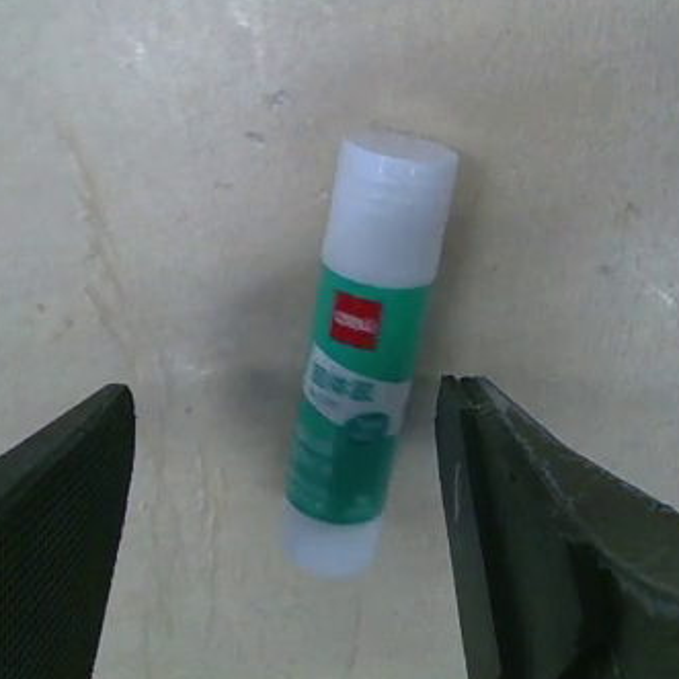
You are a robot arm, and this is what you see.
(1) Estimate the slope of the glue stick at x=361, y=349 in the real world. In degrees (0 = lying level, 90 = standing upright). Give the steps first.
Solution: Ends: upper x=402, y=134; lower x=318, y=575
Axis, lower to upper (right, down, forward): x=0.16, y=-0.89, z=-0.43
Up: x=-0.17, y=0.40, z=-0.90
Result: 0 degrees.
